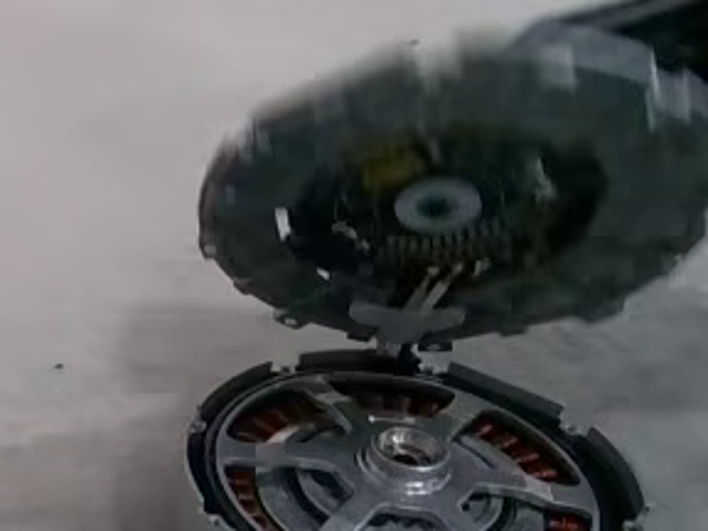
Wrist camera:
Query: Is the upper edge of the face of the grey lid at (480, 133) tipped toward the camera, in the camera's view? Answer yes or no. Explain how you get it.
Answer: Normal (right, down, forward): [-0.05, 0.76, -0.65]
Result: Yes
